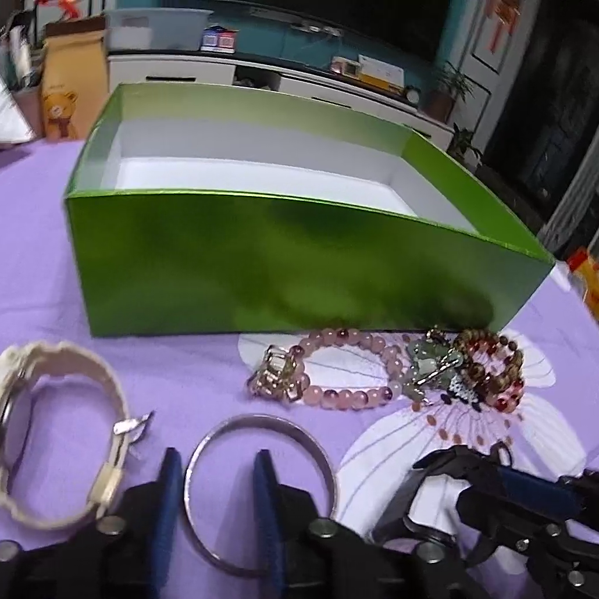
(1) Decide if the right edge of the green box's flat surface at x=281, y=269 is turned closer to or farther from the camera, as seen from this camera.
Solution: farther
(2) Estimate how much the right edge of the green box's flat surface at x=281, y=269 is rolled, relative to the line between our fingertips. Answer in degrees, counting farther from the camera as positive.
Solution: 8
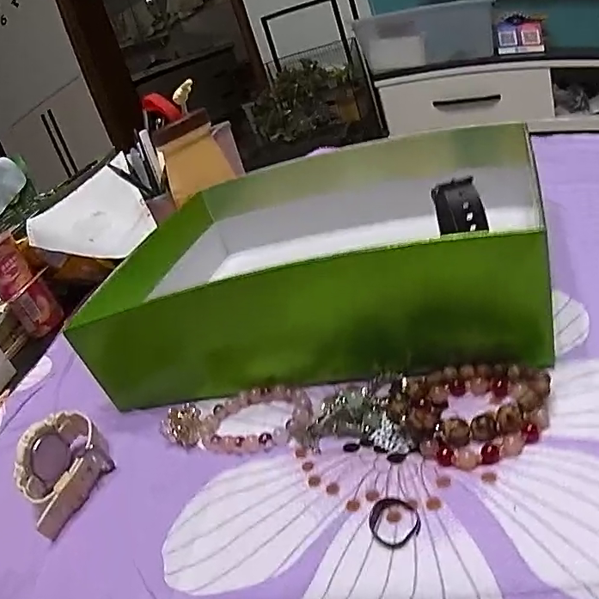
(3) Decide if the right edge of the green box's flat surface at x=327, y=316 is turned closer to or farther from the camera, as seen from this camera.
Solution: closer
